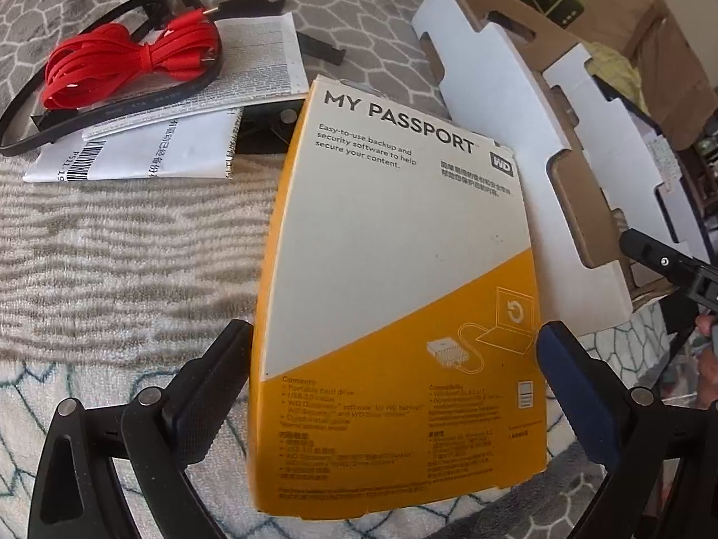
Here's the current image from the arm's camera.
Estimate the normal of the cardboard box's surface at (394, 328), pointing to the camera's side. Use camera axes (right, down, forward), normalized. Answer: [0.34, -0.27, -0.90]
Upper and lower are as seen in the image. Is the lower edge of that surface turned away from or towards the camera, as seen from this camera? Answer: Towards.
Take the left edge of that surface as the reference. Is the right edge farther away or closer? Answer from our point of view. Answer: Farther away.
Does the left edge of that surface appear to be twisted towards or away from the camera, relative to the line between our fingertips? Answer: Towards.
